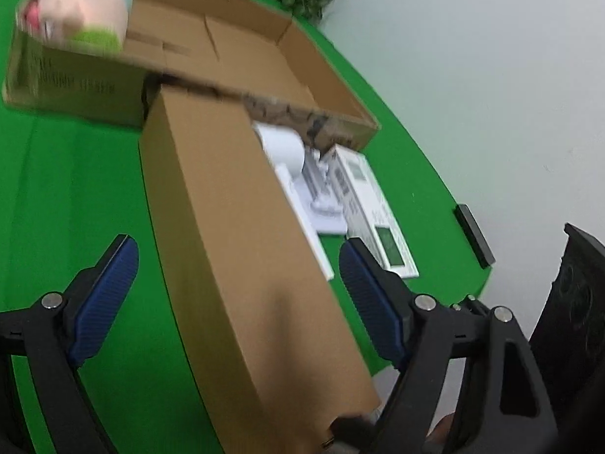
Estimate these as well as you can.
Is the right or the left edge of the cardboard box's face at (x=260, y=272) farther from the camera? right
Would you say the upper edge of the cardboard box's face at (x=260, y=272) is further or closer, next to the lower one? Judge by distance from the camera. further
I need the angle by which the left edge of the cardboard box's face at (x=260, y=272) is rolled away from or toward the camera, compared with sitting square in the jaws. toward by 25°
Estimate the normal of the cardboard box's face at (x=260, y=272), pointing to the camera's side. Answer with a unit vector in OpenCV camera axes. (0.57, -0.51, -0.64)
